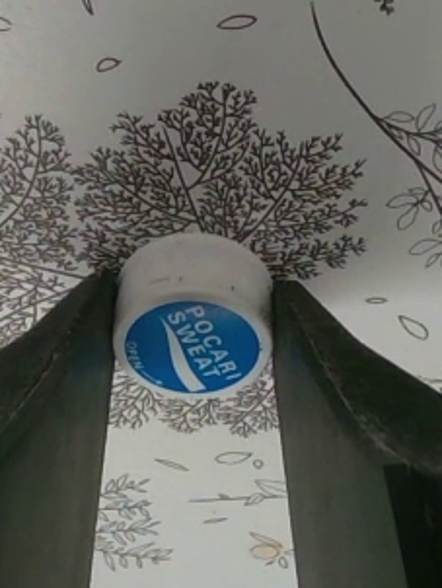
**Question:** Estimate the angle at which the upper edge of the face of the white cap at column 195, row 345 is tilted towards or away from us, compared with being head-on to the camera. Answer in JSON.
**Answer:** {"direction": "towards", "degrees": 48}

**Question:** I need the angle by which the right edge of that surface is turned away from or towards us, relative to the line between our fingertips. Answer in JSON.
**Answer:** {"direction": "towards", "degrees": 1}

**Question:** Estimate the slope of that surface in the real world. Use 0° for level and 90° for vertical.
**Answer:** 1 deg

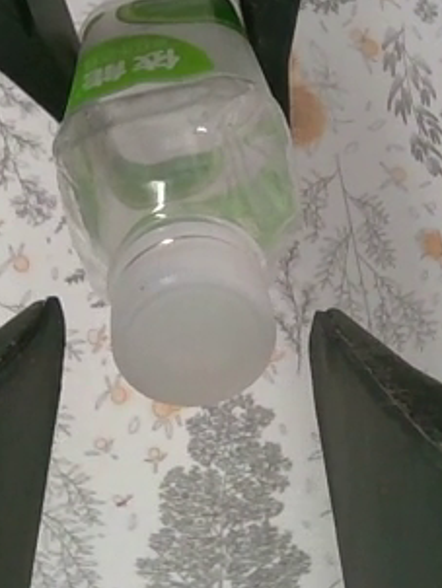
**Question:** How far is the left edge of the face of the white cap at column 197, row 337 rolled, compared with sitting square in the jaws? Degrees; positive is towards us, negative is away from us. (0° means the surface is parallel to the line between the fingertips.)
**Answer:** 2

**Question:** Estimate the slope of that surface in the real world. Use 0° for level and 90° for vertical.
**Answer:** 45 deg

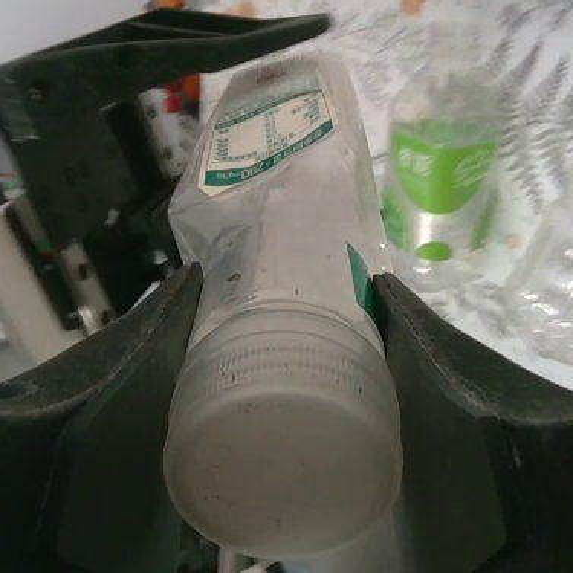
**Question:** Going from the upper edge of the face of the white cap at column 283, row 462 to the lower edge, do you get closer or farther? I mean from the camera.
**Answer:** farther

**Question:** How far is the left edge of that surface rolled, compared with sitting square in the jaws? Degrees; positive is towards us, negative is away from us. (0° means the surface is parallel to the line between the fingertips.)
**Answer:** 1

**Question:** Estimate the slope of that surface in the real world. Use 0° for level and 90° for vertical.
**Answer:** 58 deg

